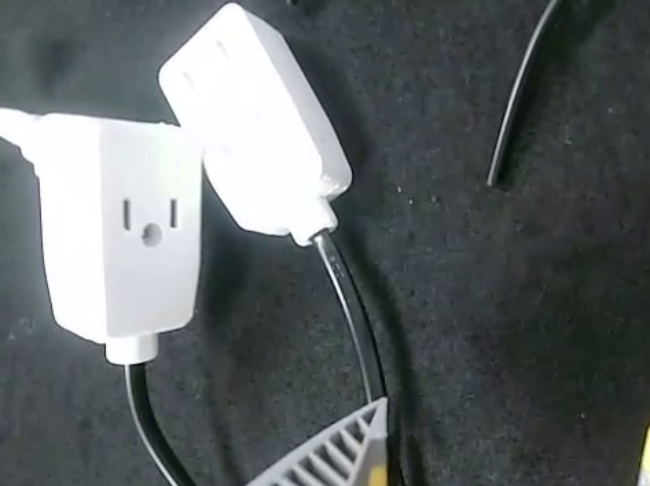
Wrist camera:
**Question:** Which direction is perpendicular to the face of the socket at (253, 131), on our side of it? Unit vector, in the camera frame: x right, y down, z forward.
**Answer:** x=-0.43, y=0.01, z=-0.90

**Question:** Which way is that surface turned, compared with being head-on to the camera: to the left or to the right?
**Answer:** Left.

